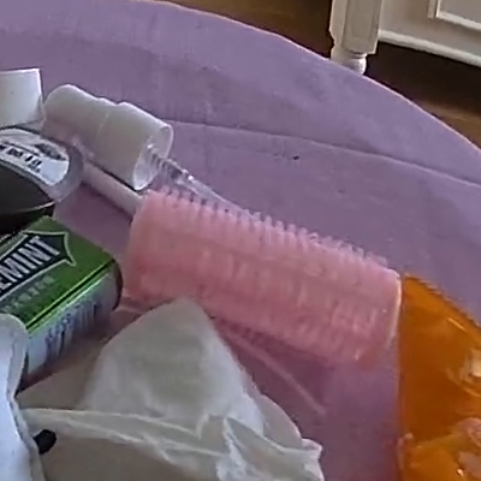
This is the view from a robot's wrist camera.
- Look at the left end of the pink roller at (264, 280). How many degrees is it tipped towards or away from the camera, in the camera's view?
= 4° towards
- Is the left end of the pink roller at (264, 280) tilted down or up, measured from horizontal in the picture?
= up
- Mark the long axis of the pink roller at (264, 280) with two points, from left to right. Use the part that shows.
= (130, 234) and (395, 331)
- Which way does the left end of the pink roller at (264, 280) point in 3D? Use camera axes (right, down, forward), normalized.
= [-0.96, -0.28, -0.03]
